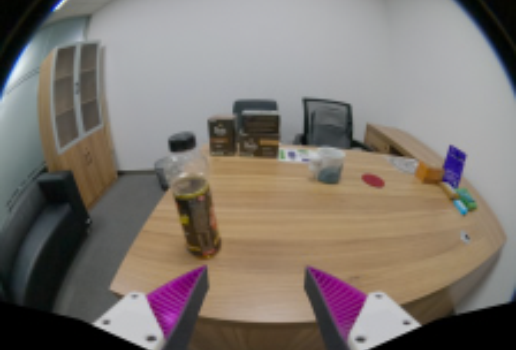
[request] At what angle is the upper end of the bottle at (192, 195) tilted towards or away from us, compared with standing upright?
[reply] 3° away from us
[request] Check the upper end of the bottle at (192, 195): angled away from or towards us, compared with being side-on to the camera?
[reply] towards us
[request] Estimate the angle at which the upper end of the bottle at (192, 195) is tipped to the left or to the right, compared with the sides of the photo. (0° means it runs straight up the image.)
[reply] 12° to the left
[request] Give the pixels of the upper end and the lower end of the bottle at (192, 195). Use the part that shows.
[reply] (181, 132) and (208, 257)
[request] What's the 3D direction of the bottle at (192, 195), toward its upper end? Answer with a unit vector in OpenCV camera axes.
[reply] (-0.03, -0.90, -0.43)
